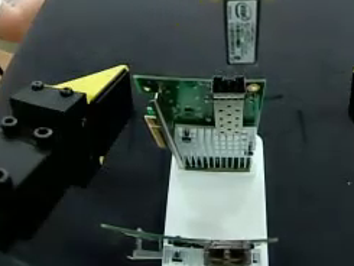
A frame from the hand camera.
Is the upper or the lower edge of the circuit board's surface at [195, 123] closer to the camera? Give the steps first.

Normal (right, down, forward): (-0.16, 0.87, -0.46)
Result: the upper edge

